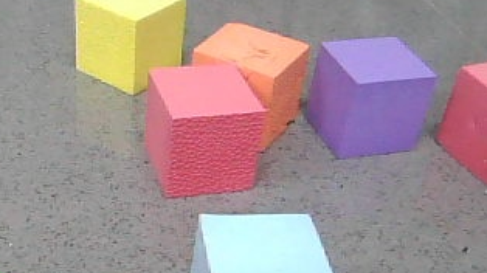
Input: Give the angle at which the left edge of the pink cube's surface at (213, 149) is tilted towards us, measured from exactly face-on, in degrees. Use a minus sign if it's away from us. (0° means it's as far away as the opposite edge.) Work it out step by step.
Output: Normal (right, down, forward): [0.32, 0.54, -0.78]
Result: 20
